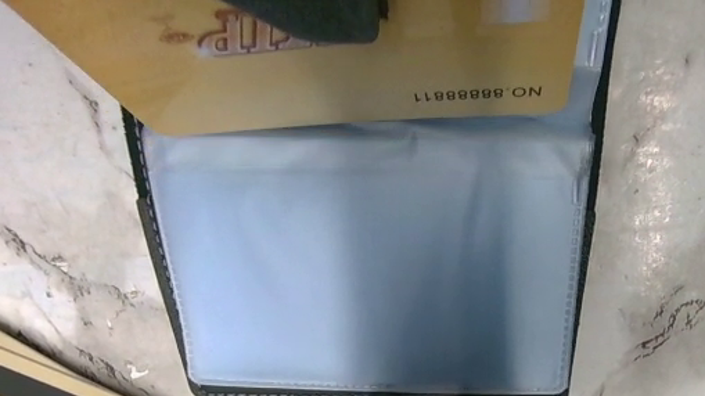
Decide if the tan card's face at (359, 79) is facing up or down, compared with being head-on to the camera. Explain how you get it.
Normal (right, down, forward): x=-0.09, y=0.90, z=-0.43
Result: Down.
